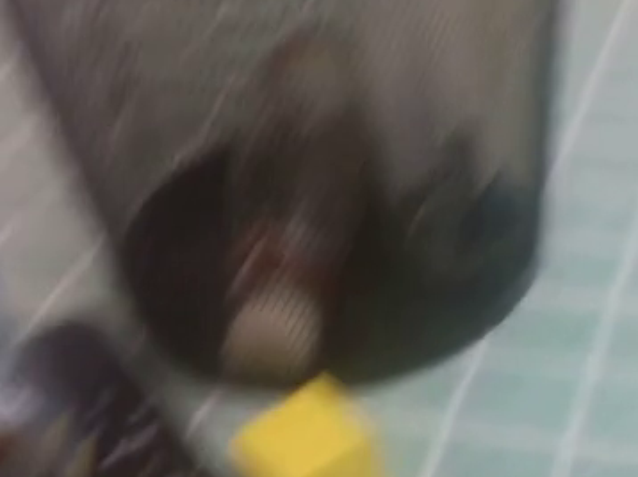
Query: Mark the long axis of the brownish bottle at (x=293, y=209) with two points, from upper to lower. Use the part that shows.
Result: (x=322, y=29) and (x=265, y=381)
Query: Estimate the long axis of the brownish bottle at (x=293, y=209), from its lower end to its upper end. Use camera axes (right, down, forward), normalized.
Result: (0.16, -0.77, -0.62)
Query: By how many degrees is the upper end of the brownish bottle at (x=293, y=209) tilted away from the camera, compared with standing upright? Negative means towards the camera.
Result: -5
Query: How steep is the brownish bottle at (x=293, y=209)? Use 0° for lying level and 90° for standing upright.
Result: 71 deg.
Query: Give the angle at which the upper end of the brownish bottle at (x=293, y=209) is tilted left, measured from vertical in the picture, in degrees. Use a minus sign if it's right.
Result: -9
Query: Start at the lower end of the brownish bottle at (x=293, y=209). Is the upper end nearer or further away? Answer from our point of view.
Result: Nearer.
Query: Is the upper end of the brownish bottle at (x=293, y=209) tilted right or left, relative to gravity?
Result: Right.
